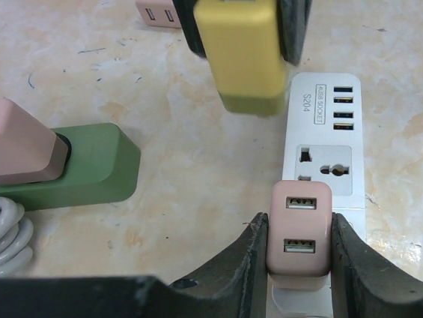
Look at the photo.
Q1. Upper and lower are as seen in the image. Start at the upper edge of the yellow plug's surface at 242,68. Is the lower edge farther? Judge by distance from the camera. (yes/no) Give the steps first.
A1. Normal (right, down, forward): x=-0.24, y=0.79, z=-0.56
Result: Yes.

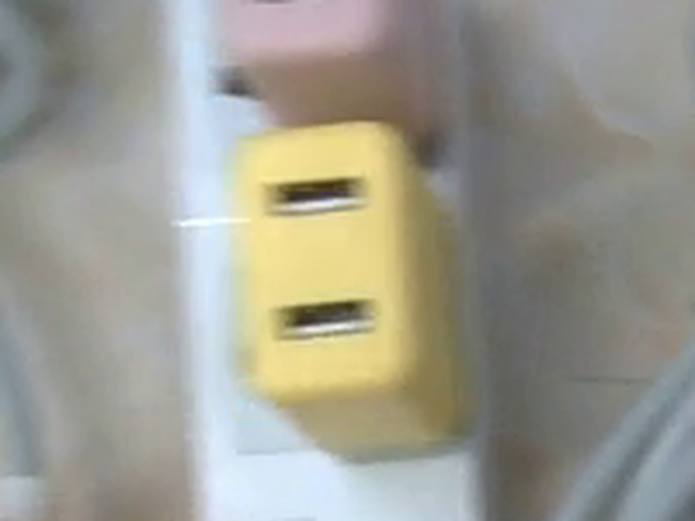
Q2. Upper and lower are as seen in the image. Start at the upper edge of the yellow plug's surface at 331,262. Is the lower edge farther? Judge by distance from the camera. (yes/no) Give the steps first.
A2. Normal (right, down, forward): x=-0.29, y=-0.30, z=-0.91
Result: No.

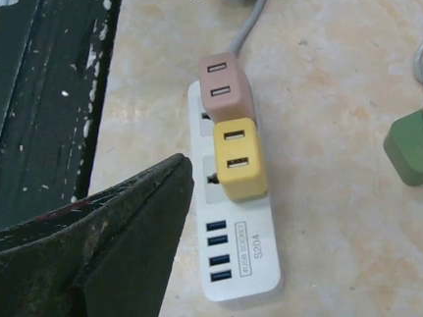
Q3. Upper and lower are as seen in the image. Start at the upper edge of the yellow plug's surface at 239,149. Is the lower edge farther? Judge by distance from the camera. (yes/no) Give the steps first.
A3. Normal (right, down, forward): x=-0.20, y=-0.36, z=-0.91
Result: No.

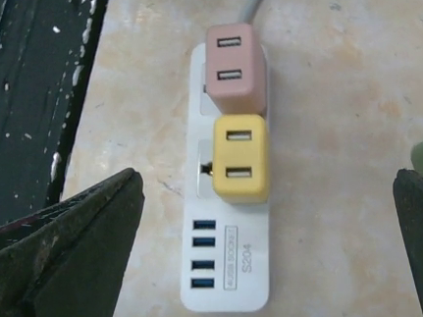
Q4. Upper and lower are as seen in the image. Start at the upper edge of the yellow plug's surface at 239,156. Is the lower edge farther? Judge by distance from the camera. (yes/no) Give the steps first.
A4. Normal (right, down, forward): x=-0.16, y=-0.18, z=-0.97
Result: No.

